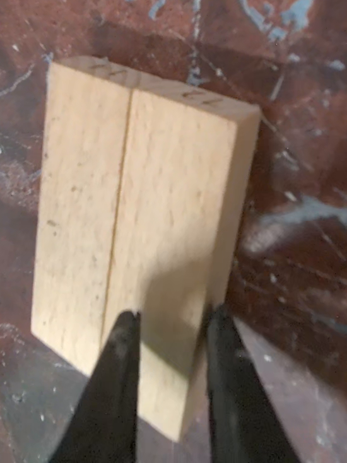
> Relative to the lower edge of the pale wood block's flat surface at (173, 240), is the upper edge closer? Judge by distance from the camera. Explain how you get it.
Normal (right, down, forward): [-0.46, 0.40, -0.79]
Result: yes
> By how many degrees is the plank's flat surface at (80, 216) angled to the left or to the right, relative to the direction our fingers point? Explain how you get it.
Normal (right, down, forward): [-0.50, 0.39, -0.77]
Fingers: [-0.02, -0.70, 0.72]
Result: 33° to the left
